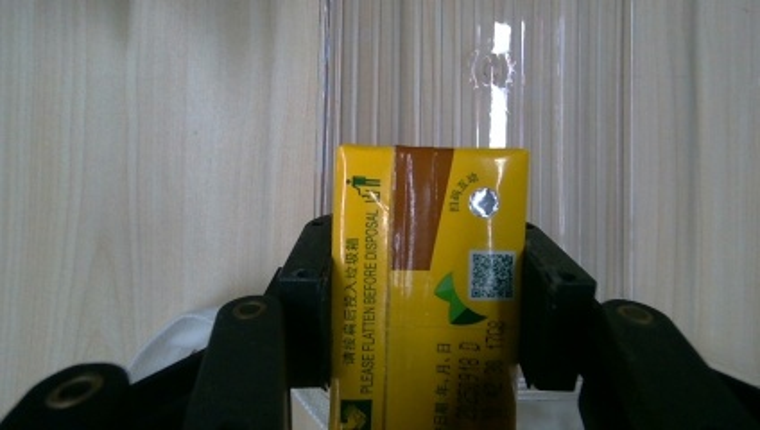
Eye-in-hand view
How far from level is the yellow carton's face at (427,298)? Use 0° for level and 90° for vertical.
3 degrees
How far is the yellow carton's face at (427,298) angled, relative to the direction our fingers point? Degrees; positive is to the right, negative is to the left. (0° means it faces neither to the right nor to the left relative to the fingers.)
0
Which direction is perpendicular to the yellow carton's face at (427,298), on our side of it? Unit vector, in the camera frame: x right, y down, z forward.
[0.00, -0.01, -1.00]
